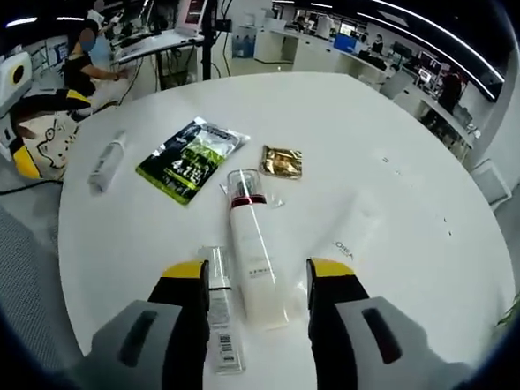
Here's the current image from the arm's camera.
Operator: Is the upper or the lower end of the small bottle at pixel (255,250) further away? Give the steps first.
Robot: Ends: upper (244,169); lower (267,329)
Axis, lower to upper (right, down, forward): [-0.15, -0.81, 0.56]
Result: upper
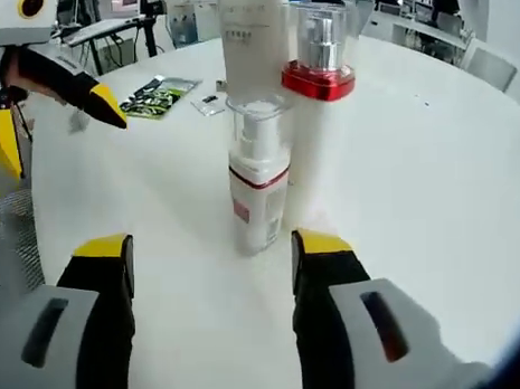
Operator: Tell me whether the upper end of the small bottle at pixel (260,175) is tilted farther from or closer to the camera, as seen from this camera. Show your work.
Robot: Ends: upper (259,95); lower (258,254)
Axis, lower to upper (right, down, forward): [0.01, -0.73, -0.69]
Result: closer
